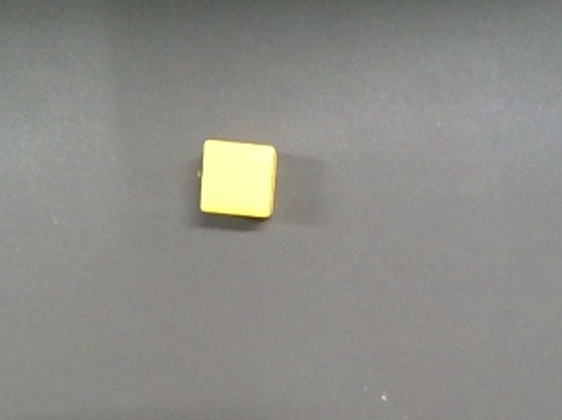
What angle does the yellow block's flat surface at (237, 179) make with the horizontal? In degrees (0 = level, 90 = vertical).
2°
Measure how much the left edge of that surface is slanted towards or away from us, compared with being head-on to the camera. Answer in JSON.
{"direction": "away", "degrees": 3}
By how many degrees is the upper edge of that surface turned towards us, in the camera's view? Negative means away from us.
-4
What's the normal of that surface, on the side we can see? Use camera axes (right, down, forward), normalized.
(0.01, -0.02, -1.00)
